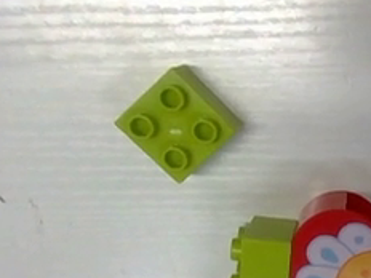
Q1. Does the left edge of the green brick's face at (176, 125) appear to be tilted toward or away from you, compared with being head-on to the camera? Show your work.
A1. Normal (right, down, forward): x=-0.20, y=0.15, z=-0.97
Result: Away

